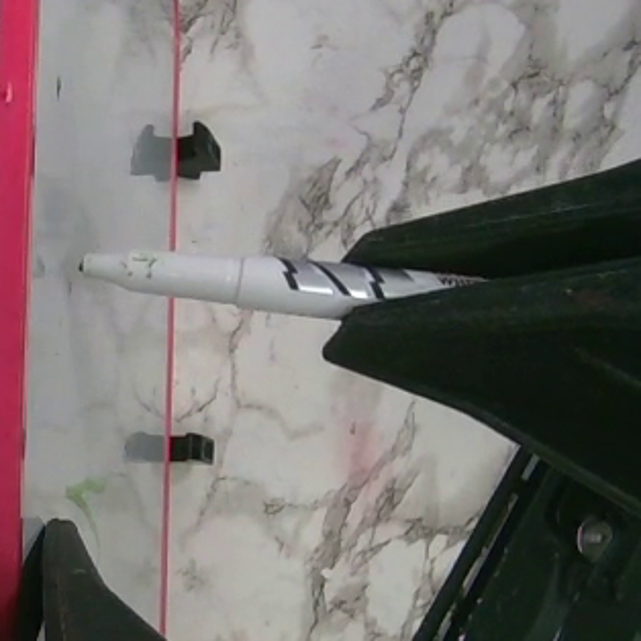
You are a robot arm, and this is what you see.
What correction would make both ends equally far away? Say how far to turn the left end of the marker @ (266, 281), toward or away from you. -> 0°
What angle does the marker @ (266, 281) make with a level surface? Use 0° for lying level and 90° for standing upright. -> 33°
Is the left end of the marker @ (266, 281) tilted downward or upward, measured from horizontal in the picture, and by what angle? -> up by 4°
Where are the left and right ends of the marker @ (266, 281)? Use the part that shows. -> (78, 269) and (476, 296)
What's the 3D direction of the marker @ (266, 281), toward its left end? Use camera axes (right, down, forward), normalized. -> [-0.99, -0.10, -0.06]
